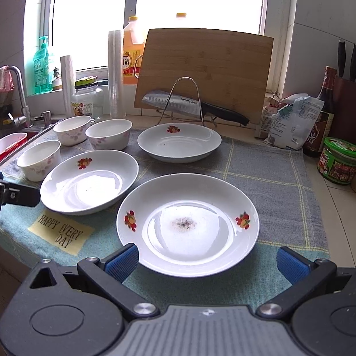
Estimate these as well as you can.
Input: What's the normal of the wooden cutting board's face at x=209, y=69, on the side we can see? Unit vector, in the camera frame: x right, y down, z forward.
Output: x=-0.30, y=0.24, z=-0.93
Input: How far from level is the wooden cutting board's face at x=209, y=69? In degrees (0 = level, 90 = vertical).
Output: 71 degrees
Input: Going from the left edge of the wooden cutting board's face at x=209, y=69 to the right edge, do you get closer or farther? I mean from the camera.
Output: closer
